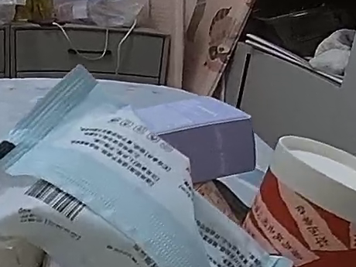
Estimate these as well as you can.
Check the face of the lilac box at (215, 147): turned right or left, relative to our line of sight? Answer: right
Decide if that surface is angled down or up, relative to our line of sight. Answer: down
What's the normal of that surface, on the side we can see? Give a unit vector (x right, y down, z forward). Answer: x=0.43, y=0.16, z=-0.89
